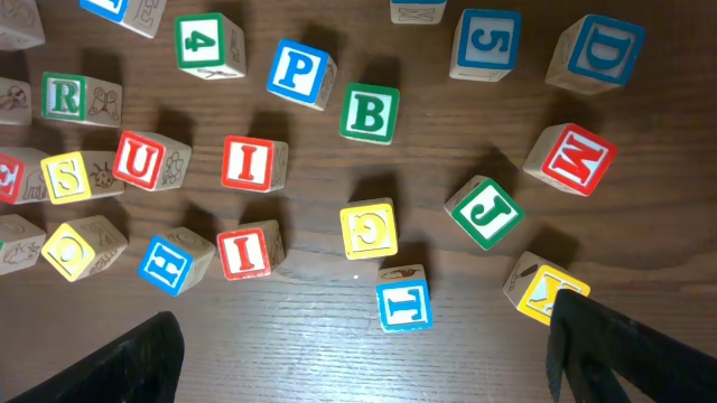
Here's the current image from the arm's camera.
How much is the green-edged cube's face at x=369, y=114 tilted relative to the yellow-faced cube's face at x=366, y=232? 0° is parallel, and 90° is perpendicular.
1 degree

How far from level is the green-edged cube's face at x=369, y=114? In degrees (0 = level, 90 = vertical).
1 degree

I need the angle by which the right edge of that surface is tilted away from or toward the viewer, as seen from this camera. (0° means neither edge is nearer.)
toward the viewer by 5 degrees

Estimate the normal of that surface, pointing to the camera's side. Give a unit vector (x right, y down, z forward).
[-0.12, 0.13, -0.98]

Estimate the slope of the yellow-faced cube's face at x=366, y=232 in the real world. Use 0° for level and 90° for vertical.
1 degree

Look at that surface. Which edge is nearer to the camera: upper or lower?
the upper edge

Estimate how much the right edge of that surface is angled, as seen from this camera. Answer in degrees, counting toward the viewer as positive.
5

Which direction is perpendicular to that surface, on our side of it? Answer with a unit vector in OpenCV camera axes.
[-0.10, 0.13, -0.99]

